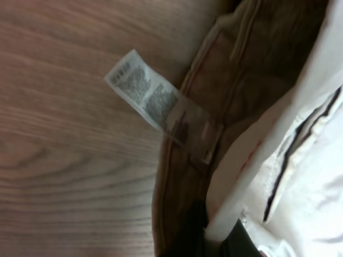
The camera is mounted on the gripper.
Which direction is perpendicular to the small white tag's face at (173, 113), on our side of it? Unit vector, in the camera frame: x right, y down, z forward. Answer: (-0.08, 0.09, -0.99)
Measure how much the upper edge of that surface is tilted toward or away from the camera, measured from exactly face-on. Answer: Toward by 1°
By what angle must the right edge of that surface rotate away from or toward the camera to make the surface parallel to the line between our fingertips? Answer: Turn it toward the camera by 6°
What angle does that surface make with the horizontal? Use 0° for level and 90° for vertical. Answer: 11°
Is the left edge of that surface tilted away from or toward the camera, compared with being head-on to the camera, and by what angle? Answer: Away by 4°
